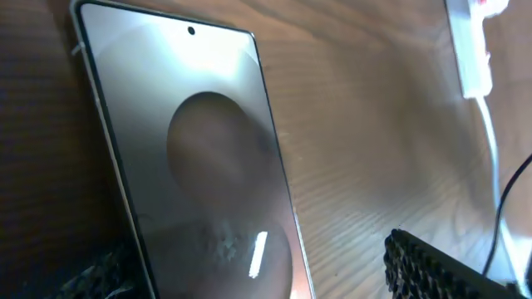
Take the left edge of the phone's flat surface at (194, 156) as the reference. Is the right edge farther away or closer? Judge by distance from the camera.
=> Farther away
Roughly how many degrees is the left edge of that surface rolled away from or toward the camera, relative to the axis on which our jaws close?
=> 42 deg toward the camera
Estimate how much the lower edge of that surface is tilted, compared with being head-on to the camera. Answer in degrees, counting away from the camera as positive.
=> -6
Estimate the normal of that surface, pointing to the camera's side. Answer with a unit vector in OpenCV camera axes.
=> (0.66, -0.12, -0.74)
